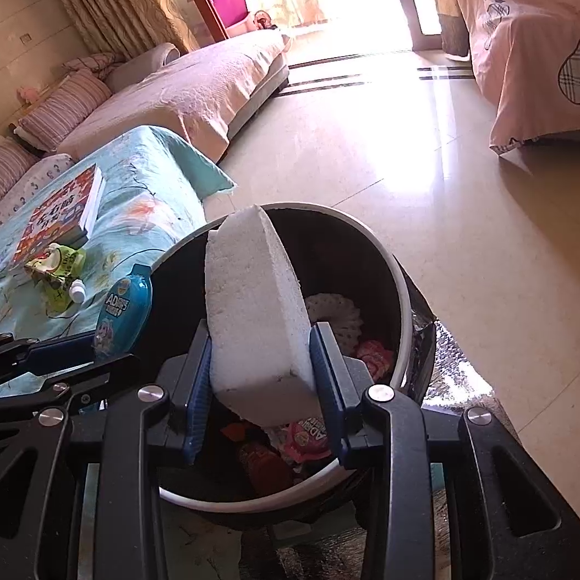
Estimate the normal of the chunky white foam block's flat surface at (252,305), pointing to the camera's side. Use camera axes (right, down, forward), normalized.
[-0.29, -0.53, -0.79]

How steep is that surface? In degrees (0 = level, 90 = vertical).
4°

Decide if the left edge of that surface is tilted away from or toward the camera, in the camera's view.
away

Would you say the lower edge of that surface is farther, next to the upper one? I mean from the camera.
no

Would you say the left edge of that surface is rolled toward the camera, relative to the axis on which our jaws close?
no

